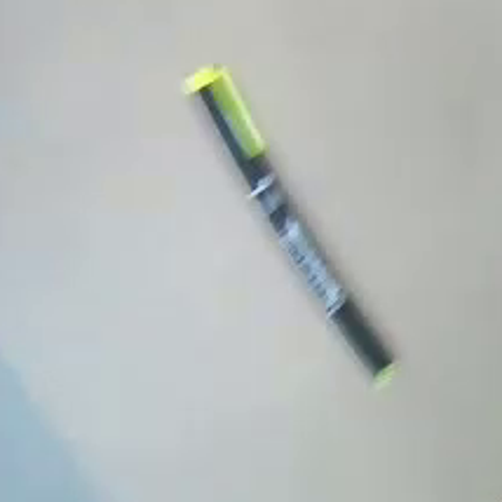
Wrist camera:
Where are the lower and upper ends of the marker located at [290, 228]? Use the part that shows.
[389, 381] and [203, 68]
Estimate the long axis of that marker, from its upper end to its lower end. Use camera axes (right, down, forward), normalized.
x=0.53, y=0.84, z=0.10
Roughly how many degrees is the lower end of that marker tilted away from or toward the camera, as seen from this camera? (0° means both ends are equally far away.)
Away by 6°.
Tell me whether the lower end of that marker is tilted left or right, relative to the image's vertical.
Right.
